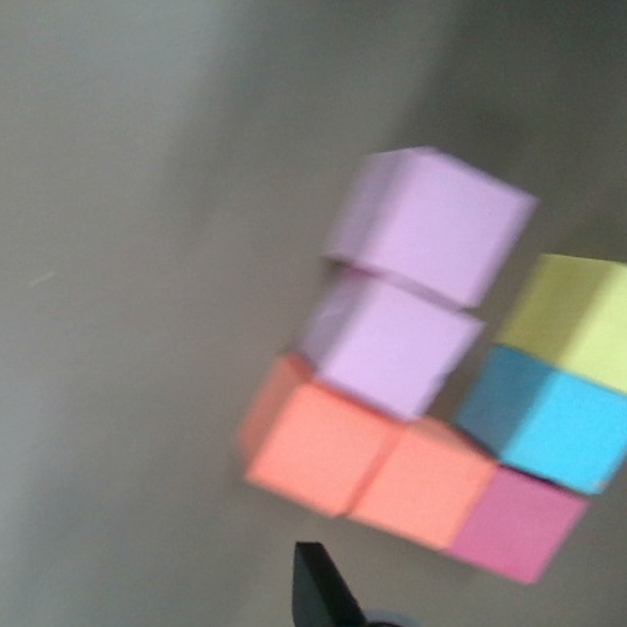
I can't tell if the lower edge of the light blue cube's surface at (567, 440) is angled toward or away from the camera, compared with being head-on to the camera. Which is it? Away.
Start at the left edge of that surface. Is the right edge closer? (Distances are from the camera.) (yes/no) No.
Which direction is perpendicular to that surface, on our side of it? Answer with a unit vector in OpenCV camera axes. x=0.22, y=0.19, z=-0.96
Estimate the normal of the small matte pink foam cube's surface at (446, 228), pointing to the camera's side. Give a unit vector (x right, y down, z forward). x=0.21, y=0.17, z=-0.96
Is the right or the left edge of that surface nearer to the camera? Left.
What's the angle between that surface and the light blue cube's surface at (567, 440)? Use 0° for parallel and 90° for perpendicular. 2 degrees.
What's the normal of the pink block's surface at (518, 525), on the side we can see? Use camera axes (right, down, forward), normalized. x=0.24, y=0.20, z=-0.95
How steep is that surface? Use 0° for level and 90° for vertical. 1 degree.
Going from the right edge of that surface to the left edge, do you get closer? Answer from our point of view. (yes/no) Yes.
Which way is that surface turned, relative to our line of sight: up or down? Down.
